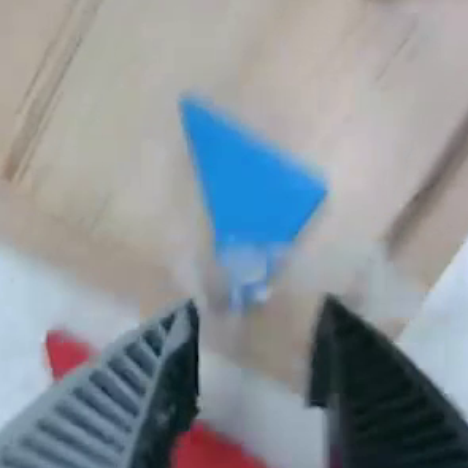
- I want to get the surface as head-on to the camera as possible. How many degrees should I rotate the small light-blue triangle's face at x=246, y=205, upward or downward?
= turn it up by 18 degrees
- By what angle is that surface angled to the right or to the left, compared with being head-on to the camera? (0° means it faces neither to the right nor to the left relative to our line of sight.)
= left by 4 degrees
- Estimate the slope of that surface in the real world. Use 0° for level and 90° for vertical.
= 1 degree
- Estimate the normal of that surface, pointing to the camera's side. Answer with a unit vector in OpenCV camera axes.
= x=-0.09, y=0.34, z=-0.94
